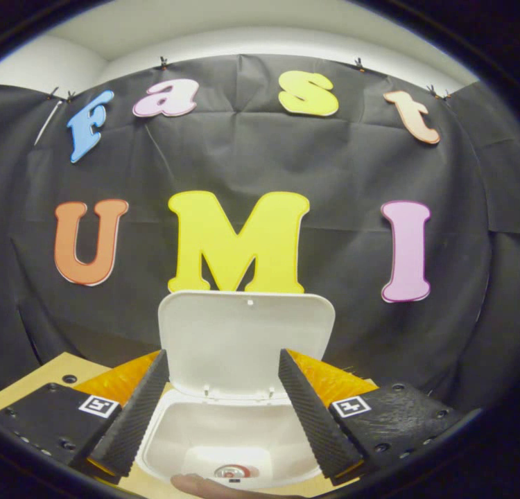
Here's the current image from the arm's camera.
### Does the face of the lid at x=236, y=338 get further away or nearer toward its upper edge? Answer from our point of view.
Nearer

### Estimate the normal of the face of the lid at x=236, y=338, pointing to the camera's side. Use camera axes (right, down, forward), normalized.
[0.11, 0.18, -0.98]

